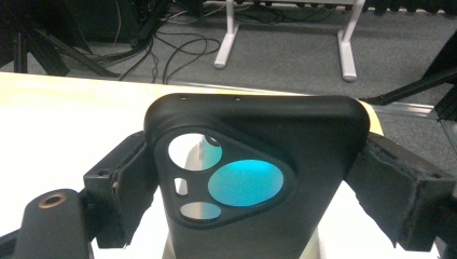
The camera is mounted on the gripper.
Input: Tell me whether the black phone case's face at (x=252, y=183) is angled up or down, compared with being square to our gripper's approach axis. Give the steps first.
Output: Normal (right, down, forward): x=0.04, y=0.53, z=-0.85
Fingers: x=-0.01, y=-0.31, z=0.95
Result: down
